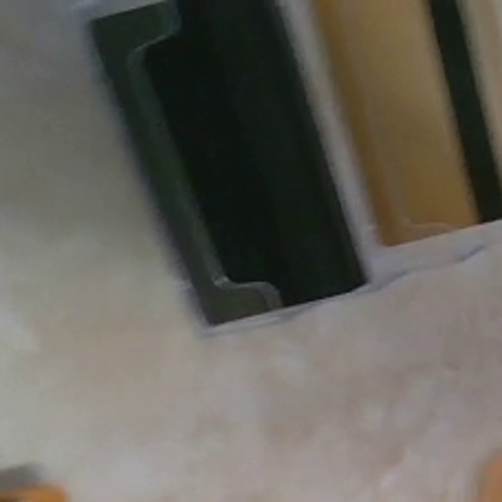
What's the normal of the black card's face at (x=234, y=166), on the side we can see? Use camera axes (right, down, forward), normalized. x=-0.24, y=0.19, z=-0.95
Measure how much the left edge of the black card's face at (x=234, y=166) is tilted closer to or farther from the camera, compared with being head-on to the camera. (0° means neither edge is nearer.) Farther from the camera by 15 degrees
